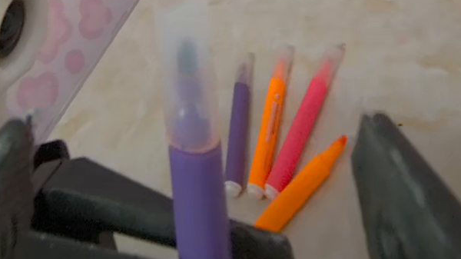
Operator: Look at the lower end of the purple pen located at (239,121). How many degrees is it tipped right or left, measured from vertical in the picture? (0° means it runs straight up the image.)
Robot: 5 deg left
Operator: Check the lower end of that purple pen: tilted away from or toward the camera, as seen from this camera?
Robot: Toward
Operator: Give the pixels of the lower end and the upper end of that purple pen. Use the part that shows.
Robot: (233,197) and (245,52)
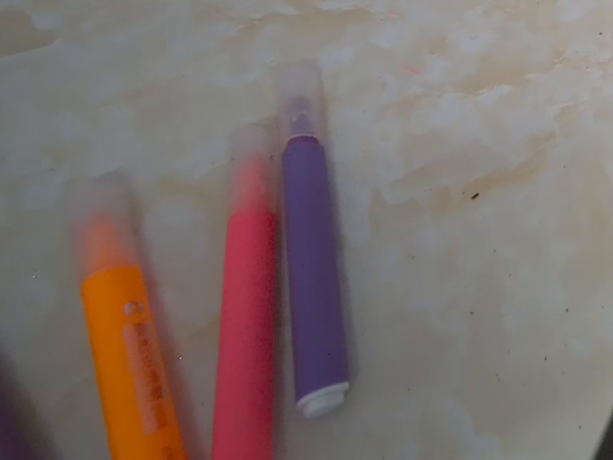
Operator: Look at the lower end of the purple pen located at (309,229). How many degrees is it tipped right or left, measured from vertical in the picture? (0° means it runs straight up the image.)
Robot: 4 deg right
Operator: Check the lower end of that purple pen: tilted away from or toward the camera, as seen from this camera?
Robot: Toward
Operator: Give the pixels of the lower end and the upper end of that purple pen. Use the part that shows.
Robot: (322,414) and (298,62)
